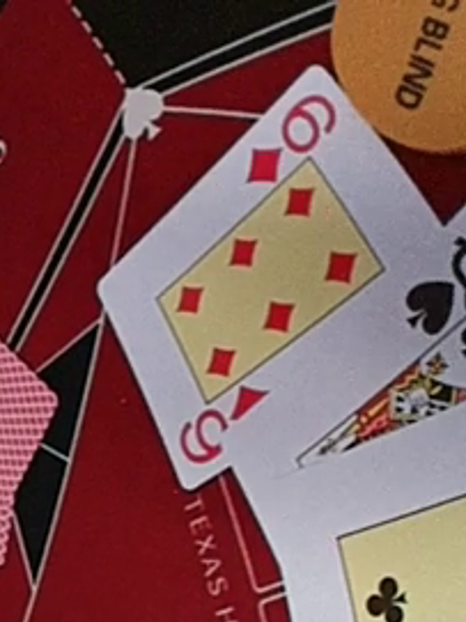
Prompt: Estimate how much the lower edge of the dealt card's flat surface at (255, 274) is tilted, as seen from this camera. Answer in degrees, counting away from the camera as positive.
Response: -11

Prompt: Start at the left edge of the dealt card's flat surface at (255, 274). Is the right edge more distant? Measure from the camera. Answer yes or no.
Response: no

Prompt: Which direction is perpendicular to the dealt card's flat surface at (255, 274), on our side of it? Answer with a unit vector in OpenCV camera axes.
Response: (-0.56, -0.13, -0.82)

